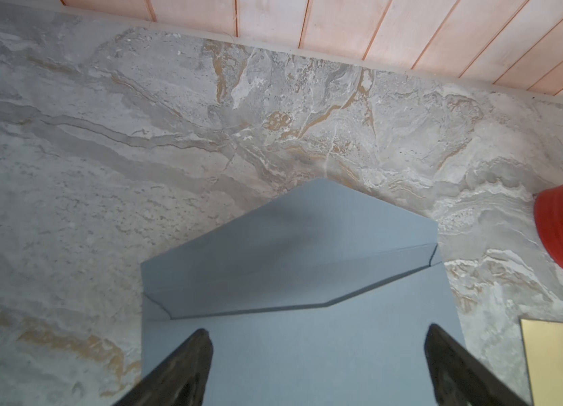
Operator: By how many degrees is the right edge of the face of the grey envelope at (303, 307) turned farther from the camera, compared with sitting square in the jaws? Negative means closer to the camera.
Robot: 16
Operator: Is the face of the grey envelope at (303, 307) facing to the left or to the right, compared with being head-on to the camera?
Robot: to the right
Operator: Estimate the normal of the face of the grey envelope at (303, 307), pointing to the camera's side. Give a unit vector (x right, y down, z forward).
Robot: [0.12, -0.31, -0.94]
